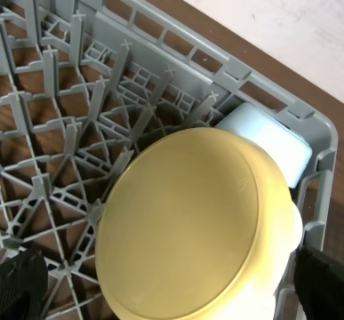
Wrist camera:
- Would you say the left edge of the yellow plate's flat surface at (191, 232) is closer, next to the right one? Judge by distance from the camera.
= Nope
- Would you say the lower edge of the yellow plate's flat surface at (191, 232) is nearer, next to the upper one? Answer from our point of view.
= Yep
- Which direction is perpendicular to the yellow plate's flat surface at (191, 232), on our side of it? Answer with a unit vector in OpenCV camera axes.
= [-0.54, -0.46, -0.70]
